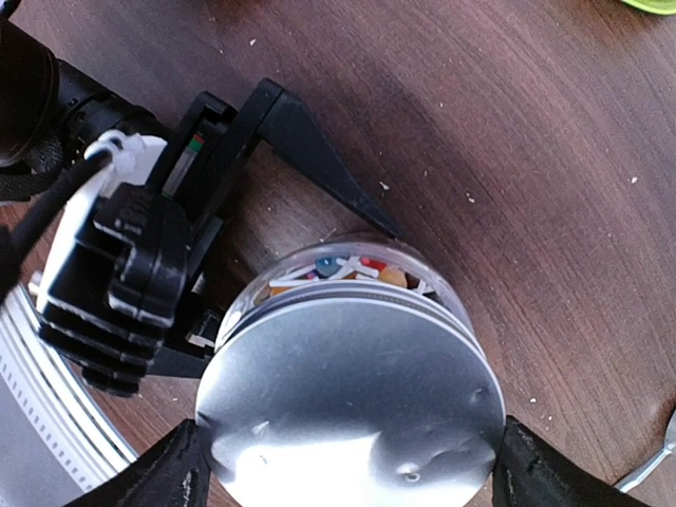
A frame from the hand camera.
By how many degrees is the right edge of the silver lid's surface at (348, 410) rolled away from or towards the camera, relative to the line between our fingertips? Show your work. Normal (right, down, forward): (-0.02, 0.05, -1.00)
Line between the fingertips: (1.00, -0.02, -0.03)
Result: 1° away
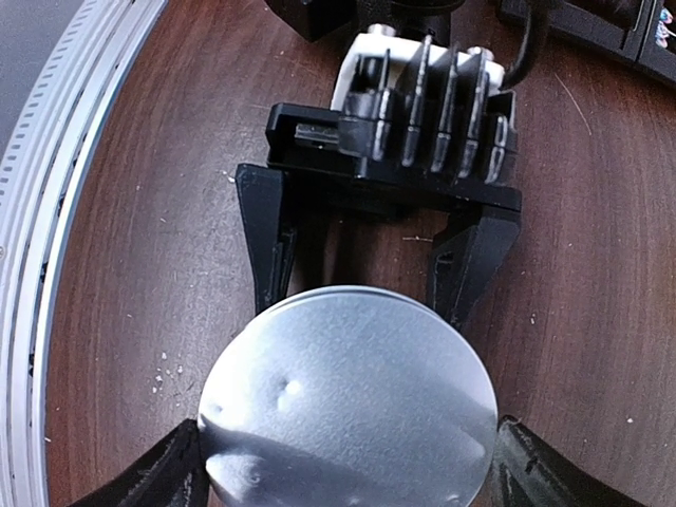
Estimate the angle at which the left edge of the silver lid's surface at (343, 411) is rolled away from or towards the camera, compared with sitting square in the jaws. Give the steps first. Normal (right, down, forward): (0.00, -0.22, -0.98)
Line between the fingertips: (1.00, -0.02, -0.03)
Result: 2° towards
